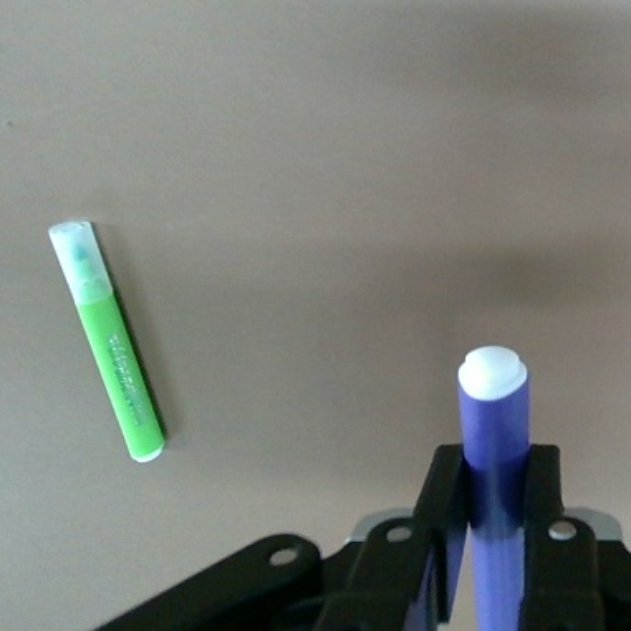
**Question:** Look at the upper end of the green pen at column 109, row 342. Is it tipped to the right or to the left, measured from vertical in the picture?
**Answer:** Left

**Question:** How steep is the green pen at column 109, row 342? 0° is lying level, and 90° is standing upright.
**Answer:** 1 degree

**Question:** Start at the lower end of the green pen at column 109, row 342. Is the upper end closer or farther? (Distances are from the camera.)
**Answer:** Closer

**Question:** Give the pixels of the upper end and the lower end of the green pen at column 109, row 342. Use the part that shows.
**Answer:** column 67, row 222 and column 152, row 459

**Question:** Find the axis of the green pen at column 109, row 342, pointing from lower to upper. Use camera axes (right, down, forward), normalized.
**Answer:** (-0.18, -0.87, -0.47)

